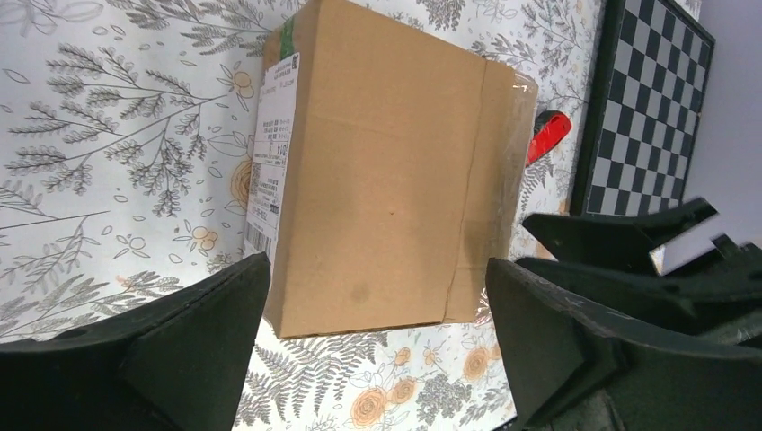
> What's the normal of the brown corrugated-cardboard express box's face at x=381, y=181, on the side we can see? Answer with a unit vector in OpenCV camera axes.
(0.50, 0.15, -0.85)
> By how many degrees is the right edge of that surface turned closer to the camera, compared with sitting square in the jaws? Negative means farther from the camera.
-30
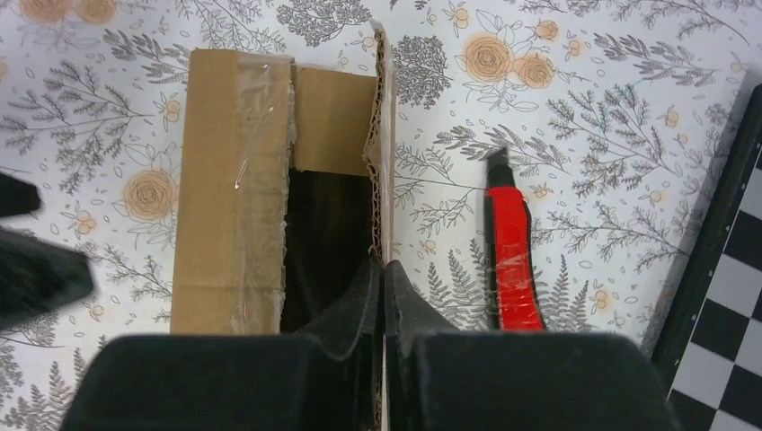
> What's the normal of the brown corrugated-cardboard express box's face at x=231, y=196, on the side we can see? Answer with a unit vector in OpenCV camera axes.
(-0.05, -0.09, -0.99)
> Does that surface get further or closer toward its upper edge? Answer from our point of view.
further
